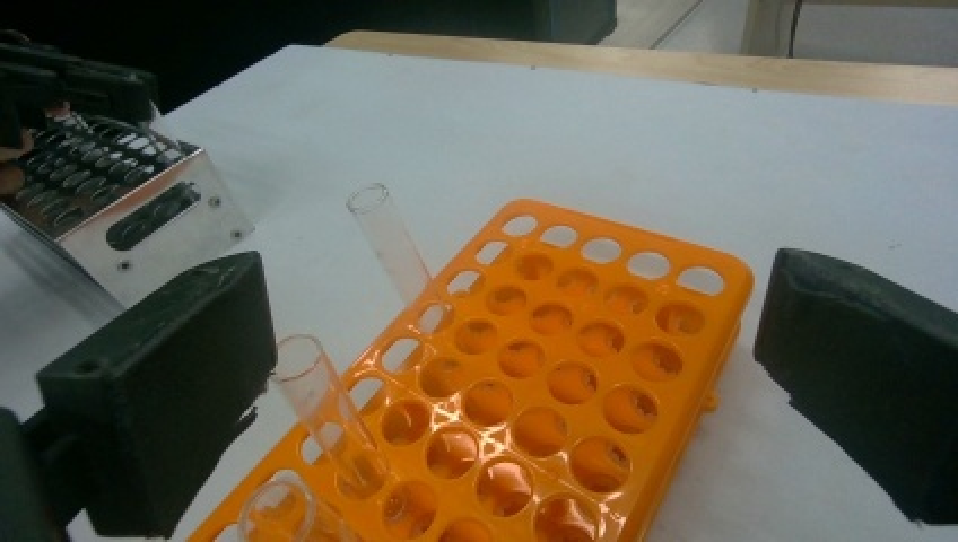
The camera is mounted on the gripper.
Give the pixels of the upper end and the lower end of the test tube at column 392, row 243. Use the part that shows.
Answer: column 362, row 188 and column 422, row 296
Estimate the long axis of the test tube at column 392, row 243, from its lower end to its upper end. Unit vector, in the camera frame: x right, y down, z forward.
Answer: [-0.26, -0.65, -0.72]
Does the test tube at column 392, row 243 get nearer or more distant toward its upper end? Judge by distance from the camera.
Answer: Nearer
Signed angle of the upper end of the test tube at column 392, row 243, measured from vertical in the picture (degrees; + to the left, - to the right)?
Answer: 29
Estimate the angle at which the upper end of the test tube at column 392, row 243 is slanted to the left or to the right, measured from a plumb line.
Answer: To the left by 5 degrees
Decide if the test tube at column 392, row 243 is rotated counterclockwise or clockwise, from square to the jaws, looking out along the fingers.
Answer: Counterclockwise
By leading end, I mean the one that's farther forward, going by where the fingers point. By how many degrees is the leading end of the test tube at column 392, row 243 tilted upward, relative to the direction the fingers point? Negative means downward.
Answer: -60
